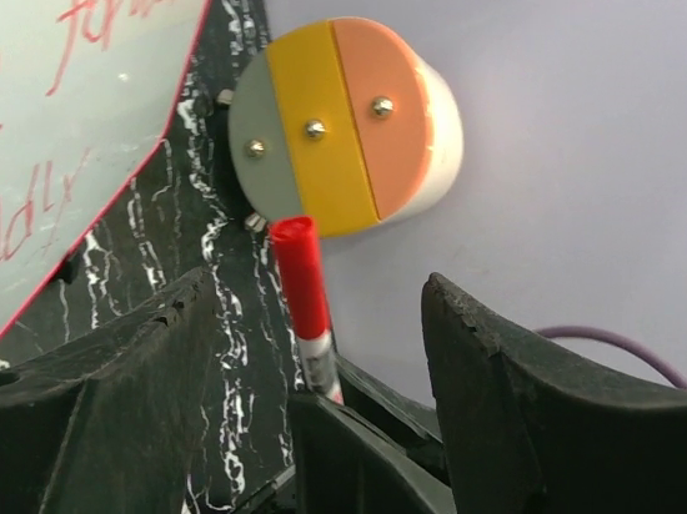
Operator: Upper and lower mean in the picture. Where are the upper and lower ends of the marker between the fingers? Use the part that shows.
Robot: (291,218) and (326,406)
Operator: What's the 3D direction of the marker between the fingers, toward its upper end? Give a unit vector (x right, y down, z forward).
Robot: (-0.08, -0.71, -0.70)
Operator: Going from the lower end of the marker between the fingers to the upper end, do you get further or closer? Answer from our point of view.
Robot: Closer
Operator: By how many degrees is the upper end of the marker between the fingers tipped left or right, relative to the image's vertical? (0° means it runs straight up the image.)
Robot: 11 deg left
